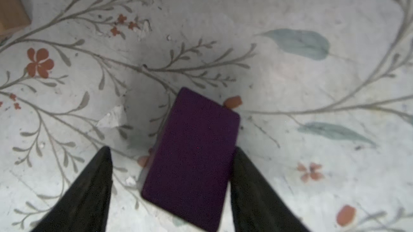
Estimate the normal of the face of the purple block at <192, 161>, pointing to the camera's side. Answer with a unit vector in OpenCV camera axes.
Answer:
[0.41, -0.11, -0.91]
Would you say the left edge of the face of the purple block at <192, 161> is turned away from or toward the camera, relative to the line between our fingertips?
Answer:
Toward the camera
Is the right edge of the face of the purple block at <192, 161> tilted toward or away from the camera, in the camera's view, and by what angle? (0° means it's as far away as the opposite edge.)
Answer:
Away from the camera by 21 degrees
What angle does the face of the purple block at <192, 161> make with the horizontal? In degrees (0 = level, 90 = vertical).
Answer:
43 degrees
